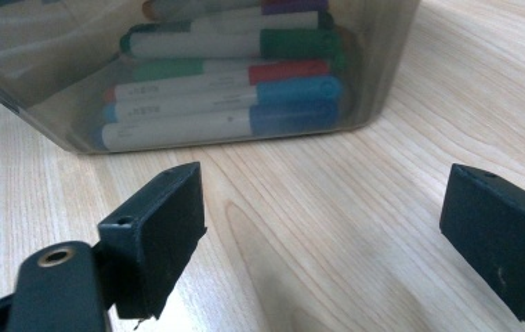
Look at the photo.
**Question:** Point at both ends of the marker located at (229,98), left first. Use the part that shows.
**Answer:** (103,115) and (341,84)

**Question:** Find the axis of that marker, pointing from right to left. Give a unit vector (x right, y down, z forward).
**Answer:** [-0.98, 0.11, 0.14]

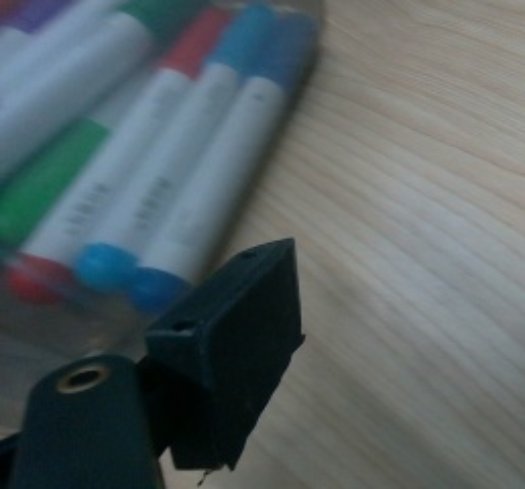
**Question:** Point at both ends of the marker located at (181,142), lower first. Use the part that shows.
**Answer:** (93,288) and (265,4)

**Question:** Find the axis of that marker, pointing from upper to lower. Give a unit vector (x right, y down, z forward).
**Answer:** [-0.30, 0.83, -0.48]

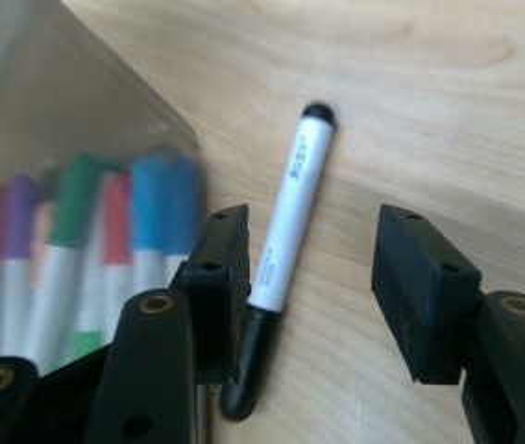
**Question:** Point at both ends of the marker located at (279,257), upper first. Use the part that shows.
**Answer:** (318,103) and (238,421)

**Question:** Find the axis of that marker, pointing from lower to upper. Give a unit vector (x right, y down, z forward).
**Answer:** [0.25, -0.97, 0.07]

